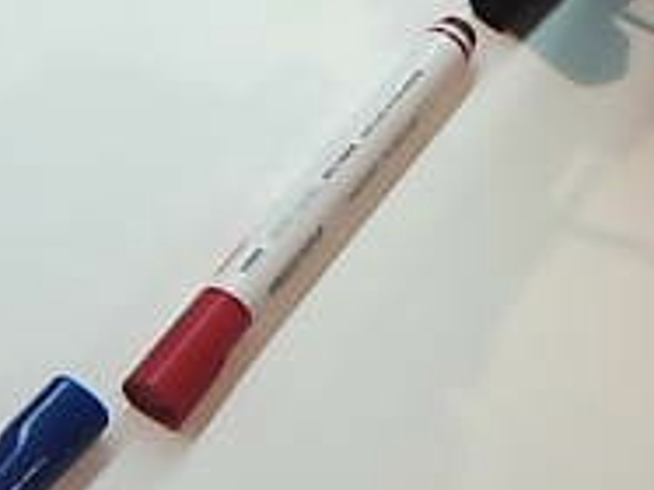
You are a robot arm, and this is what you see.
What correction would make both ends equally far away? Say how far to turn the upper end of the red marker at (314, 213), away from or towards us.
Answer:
Turn it 32° towards us.
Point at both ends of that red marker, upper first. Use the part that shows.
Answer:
(477, 31) and (139, 409)
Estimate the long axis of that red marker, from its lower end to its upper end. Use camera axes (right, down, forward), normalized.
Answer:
x=0.55, y=-0.66, z=0.51
